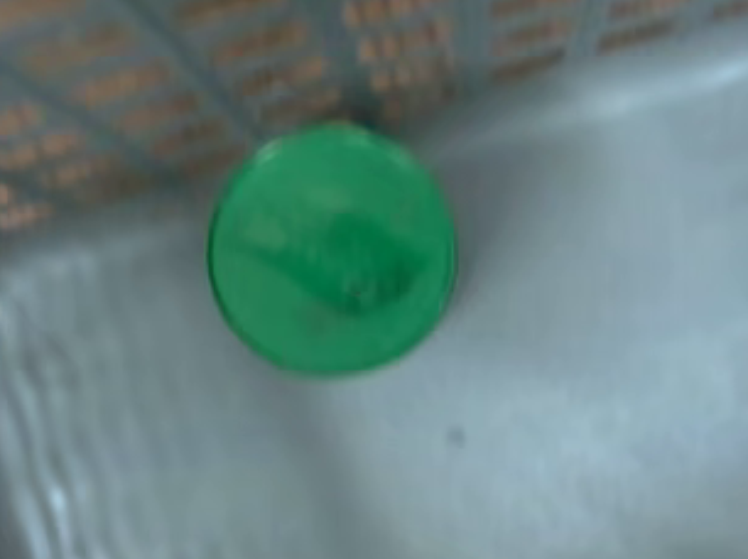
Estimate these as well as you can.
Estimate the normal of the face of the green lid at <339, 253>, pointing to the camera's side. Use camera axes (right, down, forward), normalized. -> [-0.09, -0.02, -1.00]
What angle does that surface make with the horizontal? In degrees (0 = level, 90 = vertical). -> 2°.
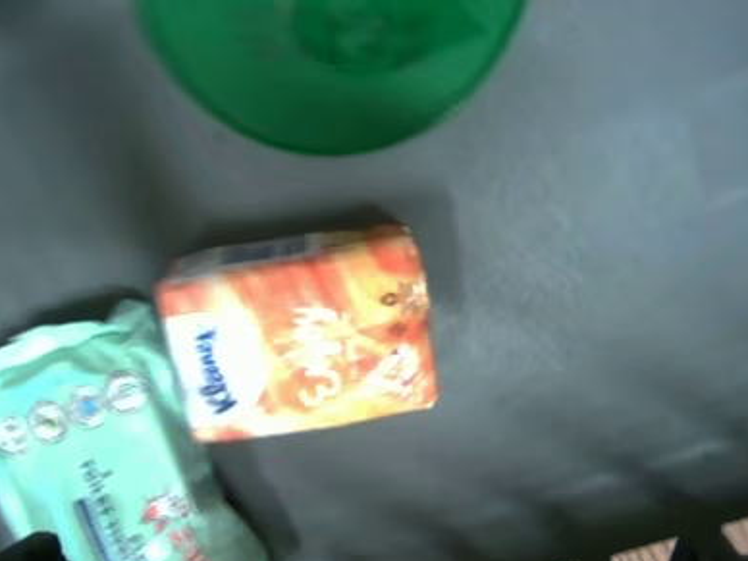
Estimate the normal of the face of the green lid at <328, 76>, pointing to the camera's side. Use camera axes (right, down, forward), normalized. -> [0.00, 0.25, -0.97]
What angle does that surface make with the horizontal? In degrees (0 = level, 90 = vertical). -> 1°.
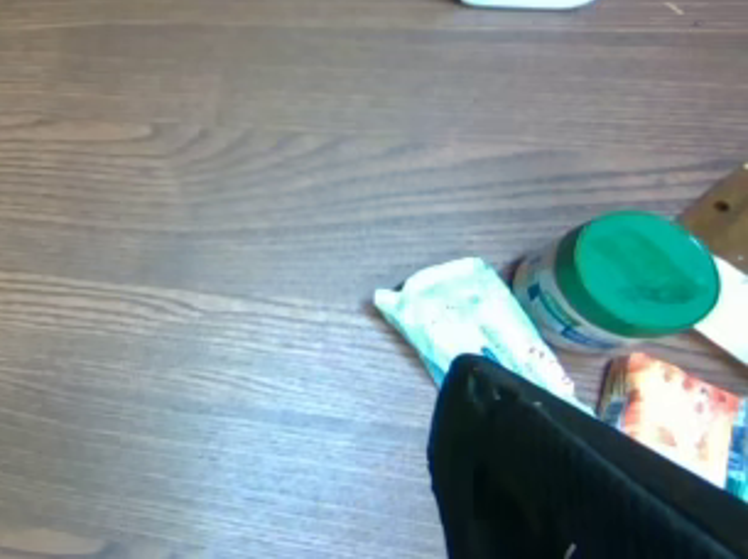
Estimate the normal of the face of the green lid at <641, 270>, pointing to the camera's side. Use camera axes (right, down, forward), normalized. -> [0.23, -0.22, -0.95]
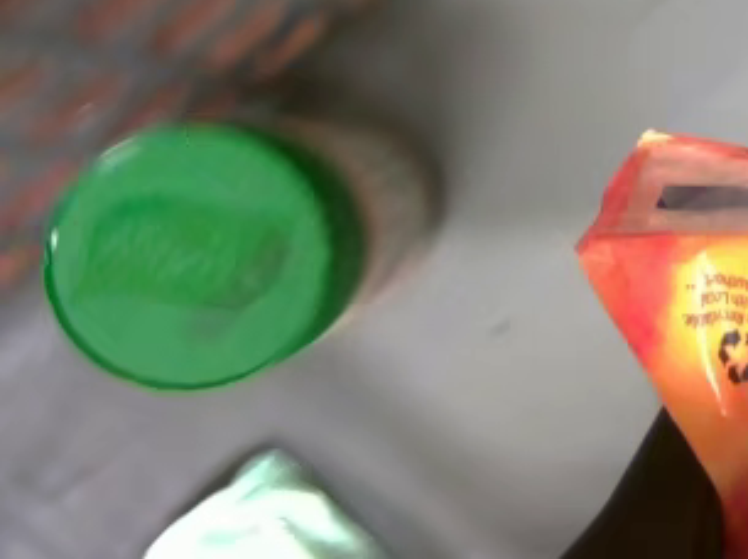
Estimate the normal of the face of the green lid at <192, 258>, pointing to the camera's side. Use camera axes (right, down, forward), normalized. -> [-0.33, 0.19, -0.92]
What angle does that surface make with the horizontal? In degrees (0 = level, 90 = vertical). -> 1°.
